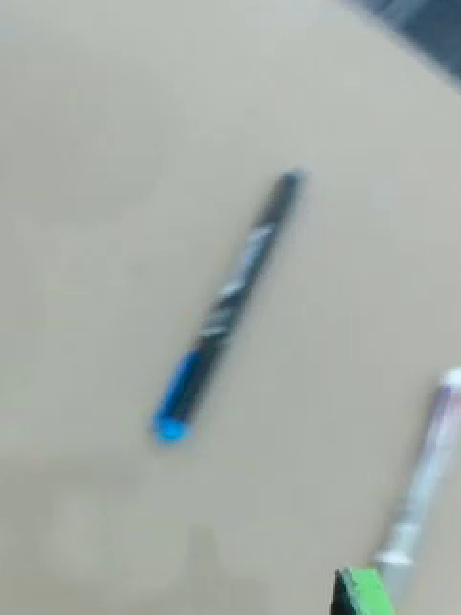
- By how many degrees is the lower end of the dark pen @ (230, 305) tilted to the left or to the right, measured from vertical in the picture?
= to the left by 26°
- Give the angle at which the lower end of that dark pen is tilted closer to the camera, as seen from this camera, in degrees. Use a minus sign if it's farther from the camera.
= 25
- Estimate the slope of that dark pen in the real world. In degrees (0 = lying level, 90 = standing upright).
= 1°
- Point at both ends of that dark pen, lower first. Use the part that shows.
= (162, 440) and (296, 169)
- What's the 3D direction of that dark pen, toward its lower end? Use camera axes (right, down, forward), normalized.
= (-0.41, 0.82, -0.40)
